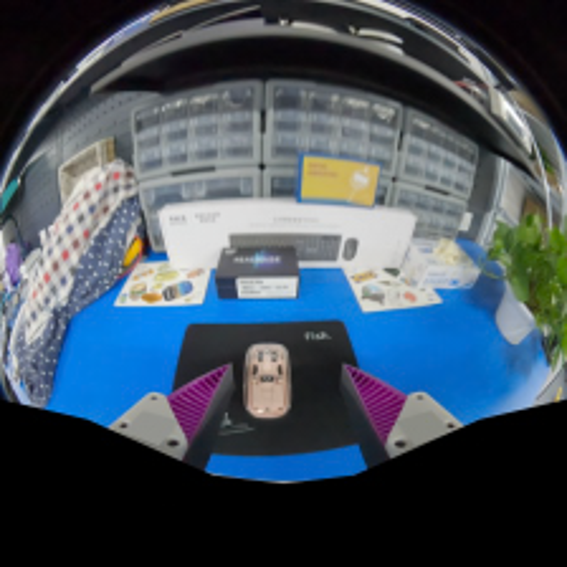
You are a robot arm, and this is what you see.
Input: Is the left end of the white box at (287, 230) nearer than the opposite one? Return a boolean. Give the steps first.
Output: Ends: left (160, 228); right (412, 244)
Axis, right to left (right, down, forward): x=-0.99, y=-0.03, z=-0.10
Result: True
